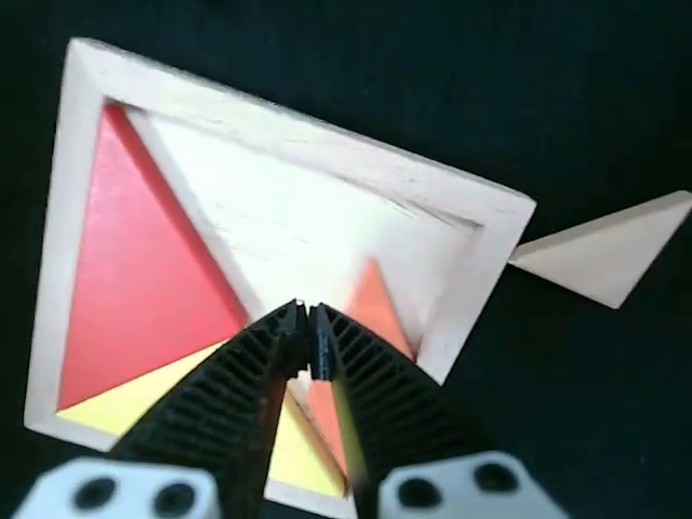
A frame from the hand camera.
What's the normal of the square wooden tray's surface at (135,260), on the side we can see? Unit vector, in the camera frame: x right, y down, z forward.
[-0.05, 0.35, -0.94]
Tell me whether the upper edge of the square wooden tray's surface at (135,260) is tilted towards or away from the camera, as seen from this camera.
towards
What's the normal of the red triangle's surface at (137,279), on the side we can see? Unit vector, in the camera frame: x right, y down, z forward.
[-0.08, 0.34, -0.94]
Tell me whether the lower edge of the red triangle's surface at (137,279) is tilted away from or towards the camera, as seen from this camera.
away
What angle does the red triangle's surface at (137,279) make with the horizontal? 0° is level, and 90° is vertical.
2°
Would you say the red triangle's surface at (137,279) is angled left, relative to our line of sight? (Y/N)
Y
